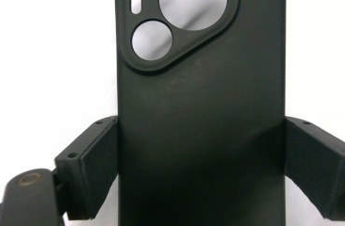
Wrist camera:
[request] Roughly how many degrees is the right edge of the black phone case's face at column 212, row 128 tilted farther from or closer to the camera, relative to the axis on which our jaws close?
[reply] 1 deg farther from the camera
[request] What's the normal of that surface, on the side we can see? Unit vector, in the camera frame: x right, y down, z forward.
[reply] (-0.03, 0.06, -1.00)
